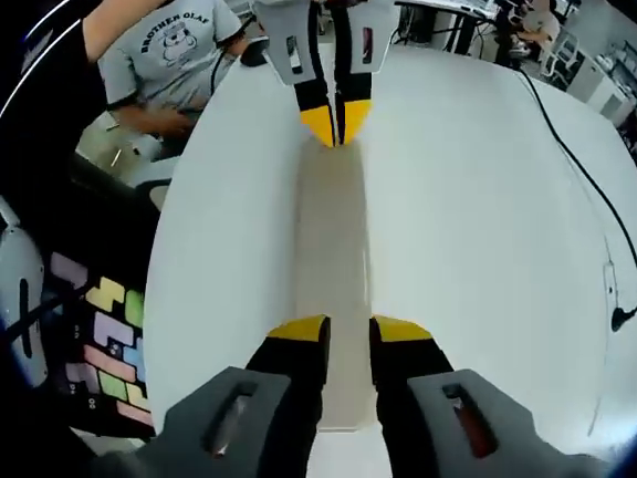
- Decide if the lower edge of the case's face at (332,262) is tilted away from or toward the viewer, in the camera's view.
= toward
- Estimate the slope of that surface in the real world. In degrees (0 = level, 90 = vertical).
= 1°
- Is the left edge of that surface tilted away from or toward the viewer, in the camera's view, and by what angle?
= away by 4°
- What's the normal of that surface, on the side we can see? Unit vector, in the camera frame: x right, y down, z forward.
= [-0.13, -0.32, -0.94]
